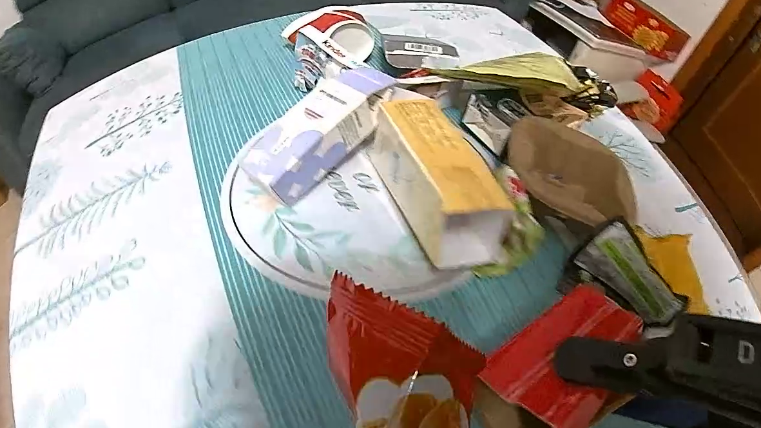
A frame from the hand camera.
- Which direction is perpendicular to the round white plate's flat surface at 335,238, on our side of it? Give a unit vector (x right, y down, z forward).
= (0.09, -0.64, -0.77)
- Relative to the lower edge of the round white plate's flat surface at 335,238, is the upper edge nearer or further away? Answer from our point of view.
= further away
